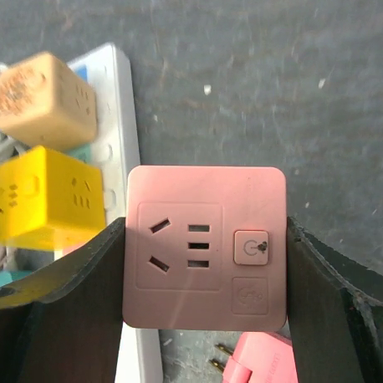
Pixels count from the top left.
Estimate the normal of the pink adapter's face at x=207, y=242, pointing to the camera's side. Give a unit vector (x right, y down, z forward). (-0.09, -0.13, -0.99)
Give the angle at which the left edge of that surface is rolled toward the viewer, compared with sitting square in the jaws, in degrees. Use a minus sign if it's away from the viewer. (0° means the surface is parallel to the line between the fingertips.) -2
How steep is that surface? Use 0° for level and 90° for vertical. 22 deg
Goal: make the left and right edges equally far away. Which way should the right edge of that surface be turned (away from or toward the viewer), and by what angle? turn it 3 deg away from the viewer
